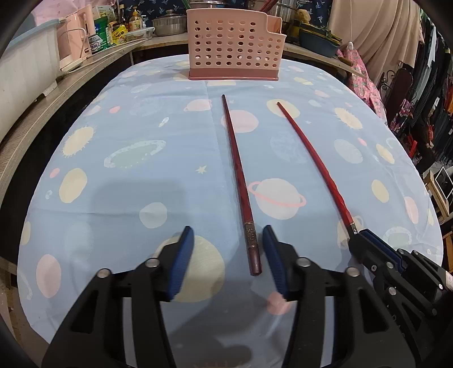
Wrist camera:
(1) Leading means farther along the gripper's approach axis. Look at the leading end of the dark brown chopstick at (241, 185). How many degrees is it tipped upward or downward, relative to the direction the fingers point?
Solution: up by 40°
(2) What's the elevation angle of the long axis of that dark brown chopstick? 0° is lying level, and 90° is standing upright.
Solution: 0°
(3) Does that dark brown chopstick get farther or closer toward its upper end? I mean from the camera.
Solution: farther
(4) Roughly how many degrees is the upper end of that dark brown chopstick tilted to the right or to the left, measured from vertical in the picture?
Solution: left by 11°
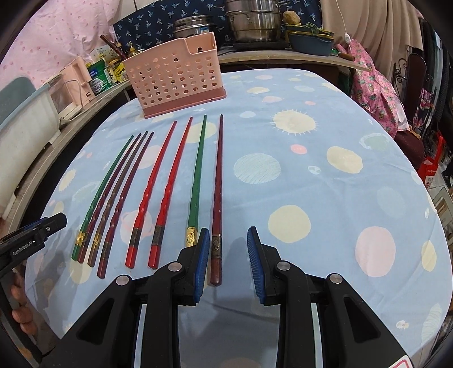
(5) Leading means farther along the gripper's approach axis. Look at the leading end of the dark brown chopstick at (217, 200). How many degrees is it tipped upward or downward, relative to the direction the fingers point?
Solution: up by 36°
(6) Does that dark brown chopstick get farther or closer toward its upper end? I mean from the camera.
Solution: farther
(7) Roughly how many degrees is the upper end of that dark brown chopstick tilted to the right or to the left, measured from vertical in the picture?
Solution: right by 2°
